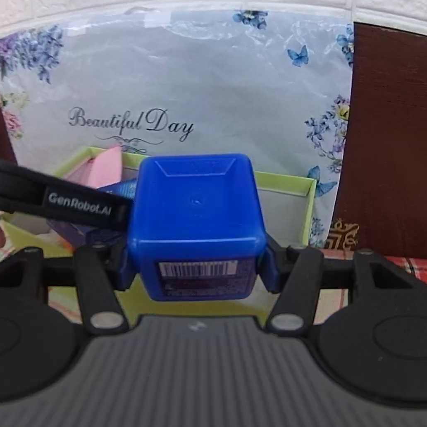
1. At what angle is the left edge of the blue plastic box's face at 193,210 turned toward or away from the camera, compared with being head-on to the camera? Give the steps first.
Normal (right, down, forward): [-0.02, -0.67, -0.74]
Result: 5 degrees away
